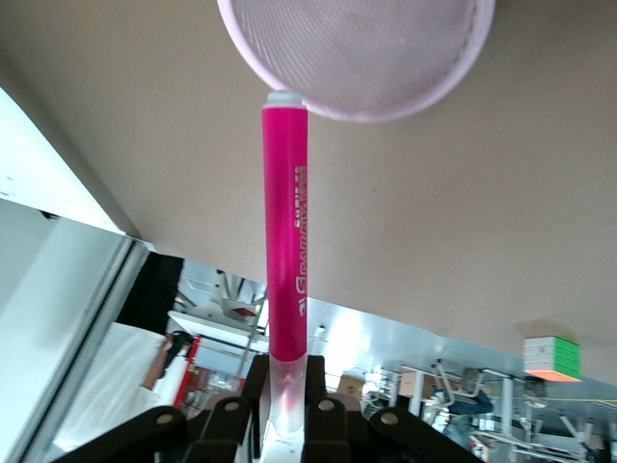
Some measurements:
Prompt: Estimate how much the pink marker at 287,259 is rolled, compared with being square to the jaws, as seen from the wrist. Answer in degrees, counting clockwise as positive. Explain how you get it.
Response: Ends: lower 288,437; upper 286,91
Axis, upper to lower (right, down, forward): (-0.01, 0.96, 0.29)
Fingers: (0.01, -0.08, 1.00)
Result: 2

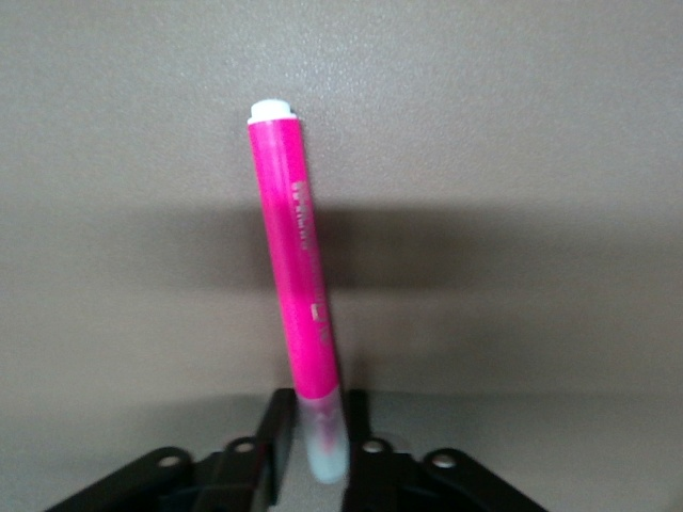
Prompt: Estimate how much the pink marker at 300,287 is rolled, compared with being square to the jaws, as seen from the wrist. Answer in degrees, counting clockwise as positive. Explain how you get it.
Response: Ends: lower 333,482; upper 270,99
Axis, upper to lower (right, down, forward): (0.13, 0.96, 0.25)
Fingers: (0.01, -0.08, 1.00)
Result: -6

